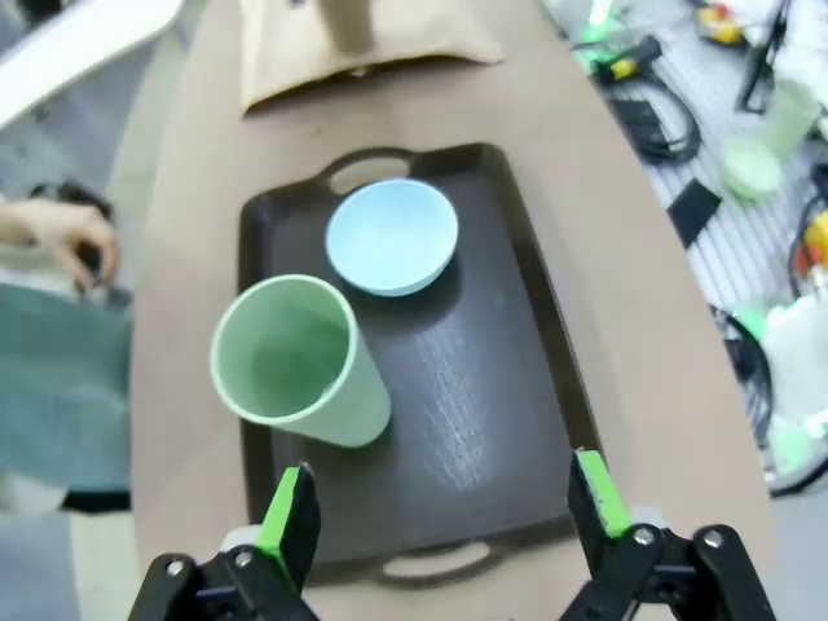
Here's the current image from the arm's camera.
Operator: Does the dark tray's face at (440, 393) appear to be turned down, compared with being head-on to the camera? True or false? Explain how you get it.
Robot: Normal (right, down, forward): [-0.12, -0.42, -0.90]
Result: false
